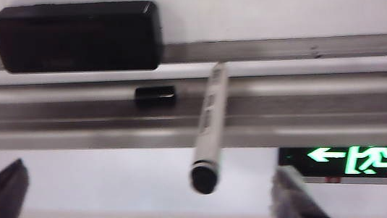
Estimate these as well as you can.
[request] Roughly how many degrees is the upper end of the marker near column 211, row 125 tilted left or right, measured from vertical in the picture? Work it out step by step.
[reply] Ends: upper column 221, row 63; lower column 201, row 193
Result: 9° right
